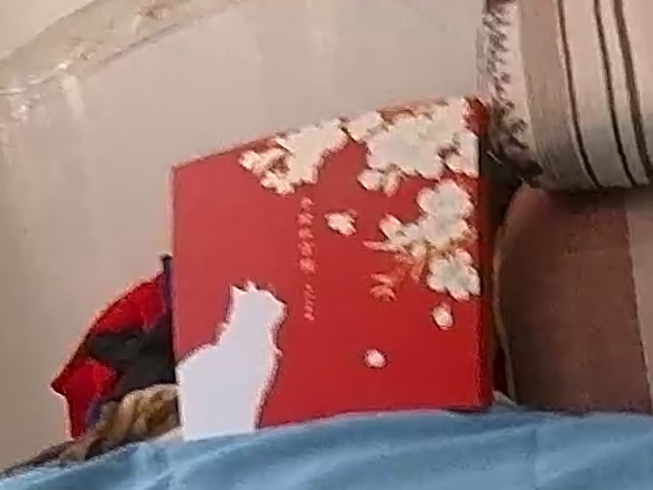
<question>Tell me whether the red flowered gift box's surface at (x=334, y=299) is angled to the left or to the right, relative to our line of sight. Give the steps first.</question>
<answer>Normal (right, down, forward): (-0.41, -0.15, -0.90)
Result: To the left.</answer>
